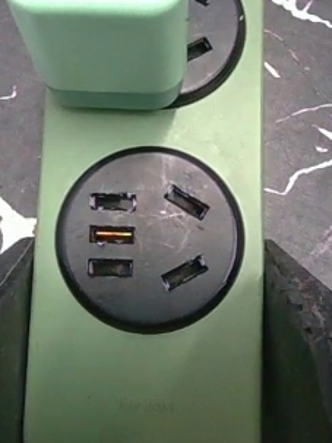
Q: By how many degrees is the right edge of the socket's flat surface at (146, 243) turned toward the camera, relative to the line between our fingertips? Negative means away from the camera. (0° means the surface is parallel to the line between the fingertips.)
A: -1
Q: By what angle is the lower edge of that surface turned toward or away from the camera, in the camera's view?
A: 3 degrees toward the camera.
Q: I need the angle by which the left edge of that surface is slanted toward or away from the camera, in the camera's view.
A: 0 degrees.
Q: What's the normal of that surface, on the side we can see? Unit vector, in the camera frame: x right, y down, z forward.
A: (0.03, -0.09, -1.00)
